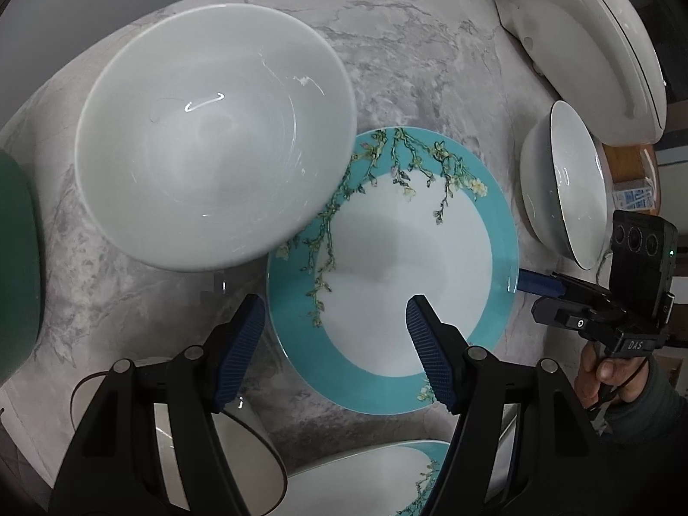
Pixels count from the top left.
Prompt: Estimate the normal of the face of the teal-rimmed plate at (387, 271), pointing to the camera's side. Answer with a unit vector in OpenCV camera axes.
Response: x=0.29, y=0.06, z=-0.95

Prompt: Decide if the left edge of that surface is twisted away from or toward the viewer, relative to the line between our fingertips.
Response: toward the viewer

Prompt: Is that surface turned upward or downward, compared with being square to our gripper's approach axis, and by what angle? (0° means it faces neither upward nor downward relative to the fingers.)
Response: upward by 17 deg

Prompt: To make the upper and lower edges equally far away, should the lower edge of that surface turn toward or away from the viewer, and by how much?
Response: turn it toward the viewer by 6 deg

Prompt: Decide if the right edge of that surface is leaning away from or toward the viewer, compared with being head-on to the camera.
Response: away from the viewer

